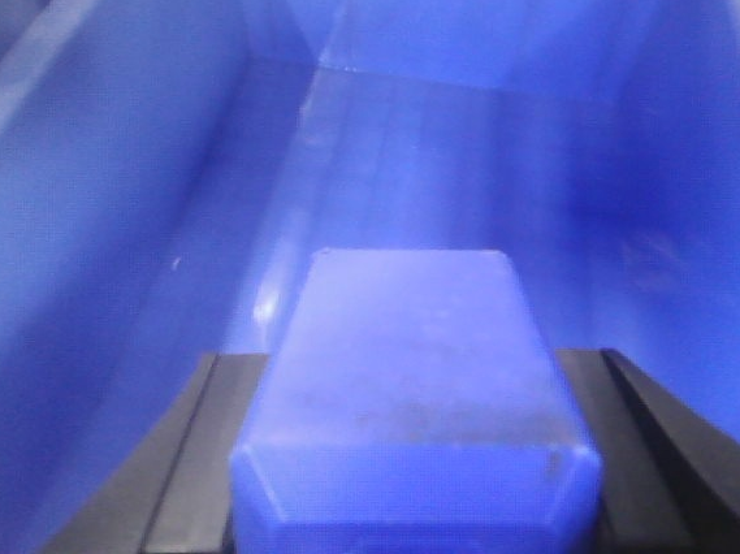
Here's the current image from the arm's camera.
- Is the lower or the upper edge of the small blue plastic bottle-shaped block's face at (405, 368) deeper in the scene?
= upper
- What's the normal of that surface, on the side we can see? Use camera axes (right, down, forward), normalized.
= (-0.01, -0.90, -0.44)
